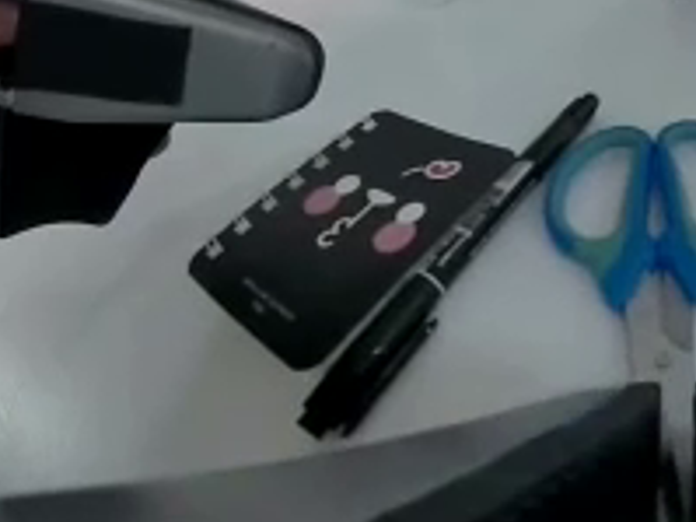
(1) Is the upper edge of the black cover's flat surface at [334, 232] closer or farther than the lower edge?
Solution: Farther
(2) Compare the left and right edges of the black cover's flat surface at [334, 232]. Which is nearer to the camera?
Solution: The right edge
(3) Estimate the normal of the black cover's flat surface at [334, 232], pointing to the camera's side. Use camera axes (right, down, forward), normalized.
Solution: (-0.41, -0.64, -0.65)
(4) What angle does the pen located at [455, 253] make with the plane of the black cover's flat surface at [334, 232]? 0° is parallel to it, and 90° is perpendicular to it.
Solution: 0 deg
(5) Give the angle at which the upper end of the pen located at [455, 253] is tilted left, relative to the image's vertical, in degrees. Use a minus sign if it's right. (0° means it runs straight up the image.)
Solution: -40
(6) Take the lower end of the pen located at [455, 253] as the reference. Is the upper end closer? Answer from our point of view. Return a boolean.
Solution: False
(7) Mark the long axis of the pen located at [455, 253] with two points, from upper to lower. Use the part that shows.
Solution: [592, 93] and [311, 433]
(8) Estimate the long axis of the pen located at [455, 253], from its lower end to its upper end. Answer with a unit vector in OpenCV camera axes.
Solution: (0.66, -0.70, 0.28)
